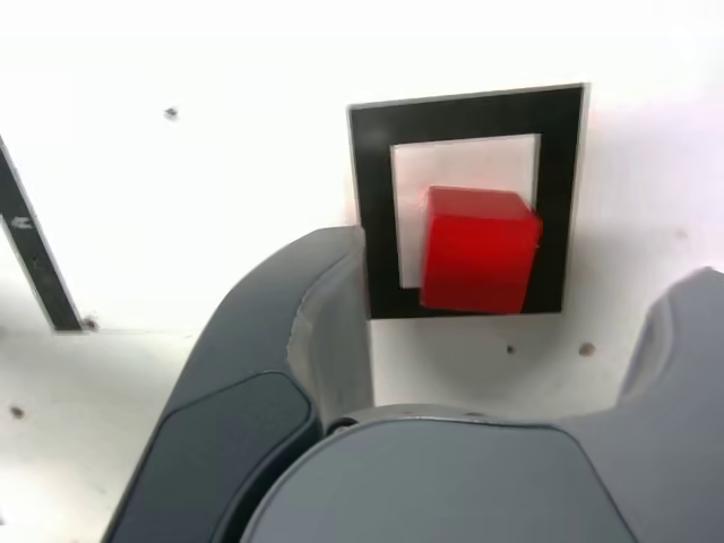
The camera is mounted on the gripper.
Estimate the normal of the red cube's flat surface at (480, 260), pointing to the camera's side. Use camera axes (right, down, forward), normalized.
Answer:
x=-0.16, y=0.46, z=-0.87
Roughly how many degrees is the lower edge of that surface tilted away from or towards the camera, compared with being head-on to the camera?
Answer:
Away by 26°
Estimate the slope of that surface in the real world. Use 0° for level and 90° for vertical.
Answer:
5°
